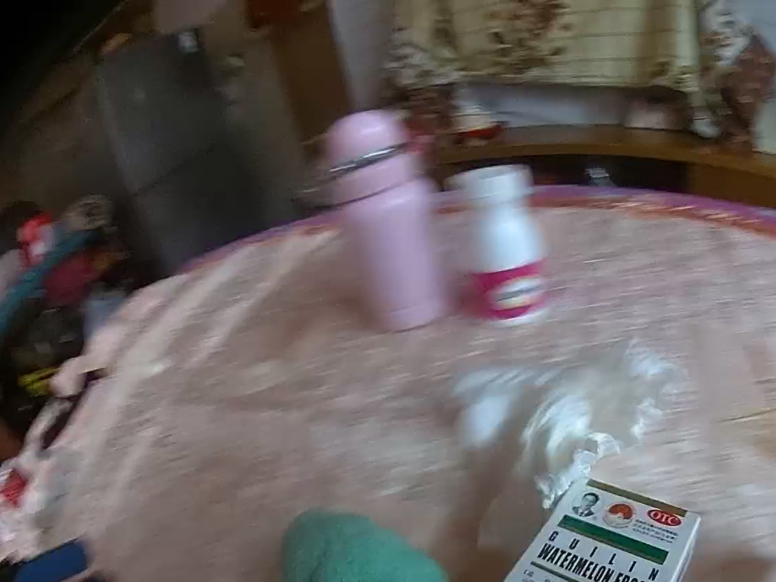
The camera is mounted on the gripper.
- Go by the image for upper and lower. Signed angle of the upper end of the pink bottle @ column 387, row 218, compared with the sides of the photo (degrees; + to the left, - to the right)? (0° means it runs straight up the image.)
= 15
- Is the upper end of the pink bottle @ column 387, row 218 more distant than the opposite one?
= No.
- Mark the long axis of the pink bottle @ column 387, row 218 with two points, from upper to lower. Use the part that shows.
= column 360, row 112 and column 418, row 326
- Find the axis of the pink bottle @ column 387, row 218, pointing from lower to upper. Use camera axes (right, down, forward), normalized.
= [-0.30, -0.89, -0.34]
